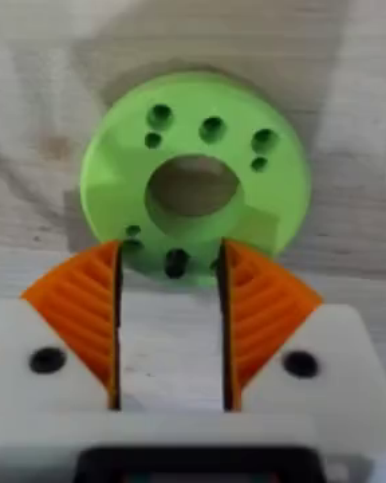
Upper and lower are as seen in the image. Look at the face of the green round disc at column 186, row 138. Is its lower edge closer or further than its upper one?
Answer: further
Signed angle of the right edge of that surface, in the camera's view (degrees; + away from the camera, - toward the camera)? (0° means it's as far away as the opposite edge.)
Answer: 0
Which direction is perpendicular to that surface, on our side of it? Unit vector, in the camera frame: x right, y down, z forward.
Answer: (0.01, 0.52, -0.86)
